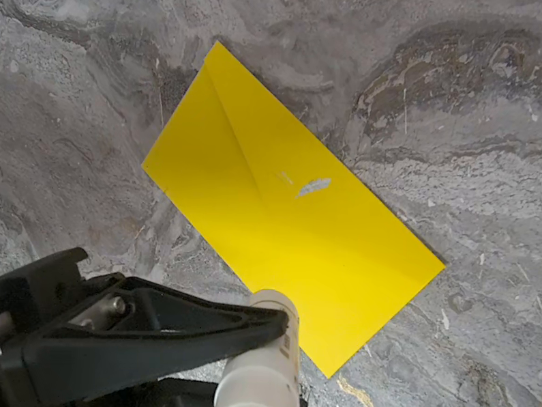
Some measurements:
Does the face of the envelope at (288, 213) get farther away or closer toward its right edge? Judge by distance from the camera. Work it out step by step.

Normal (right, down, forward): [-0.35, -0.02, -0.94]
Result: closer

